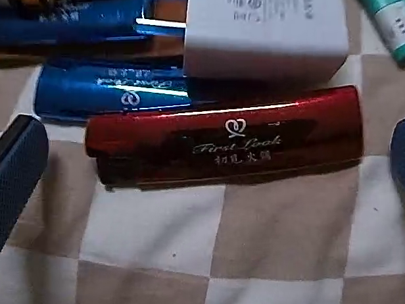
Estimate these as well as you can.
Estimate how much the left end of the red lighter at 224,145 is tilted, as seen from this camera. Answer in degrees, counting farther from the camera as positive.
1
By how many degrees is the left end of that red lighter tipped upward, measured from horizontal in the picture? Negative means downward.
-7
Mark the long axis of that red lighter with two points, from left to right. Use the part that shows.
86,156 and 362,122
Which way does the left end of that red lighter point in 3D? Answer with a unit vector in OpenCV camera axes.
(-0.99, 0.11, 0.08)
